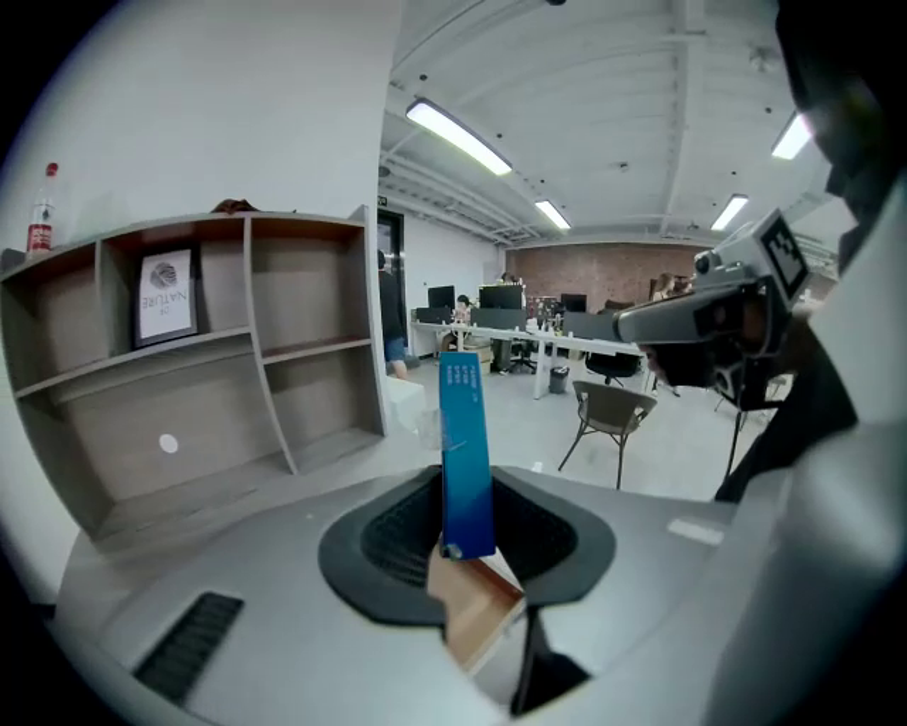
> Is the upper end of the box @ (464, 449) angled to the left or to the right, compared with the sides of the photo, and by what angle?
Left by 2 deg.
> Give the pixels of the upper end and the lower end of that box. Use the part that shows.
(460, 350) and (468, 559)
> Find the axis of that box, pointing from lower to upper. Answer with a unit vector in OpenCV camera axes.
[-0.02, -0.87, 0.49]
